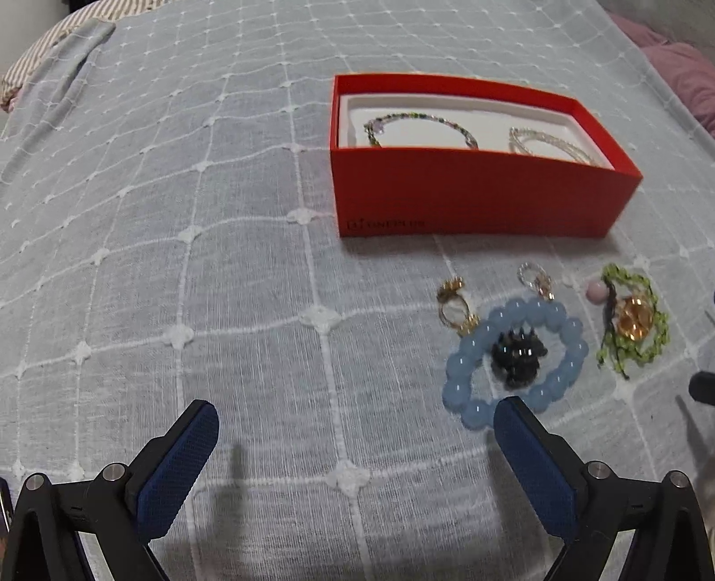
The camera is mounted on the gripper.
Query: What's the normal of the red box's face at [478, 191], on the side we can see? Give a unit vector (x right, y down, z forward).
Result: (0.02, 0.85, -0.53)
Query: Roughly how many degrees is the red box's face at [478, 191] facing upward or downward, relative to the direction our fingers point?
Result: 44° down
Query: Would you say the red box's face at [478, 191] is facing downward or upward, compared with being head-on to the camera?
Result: down
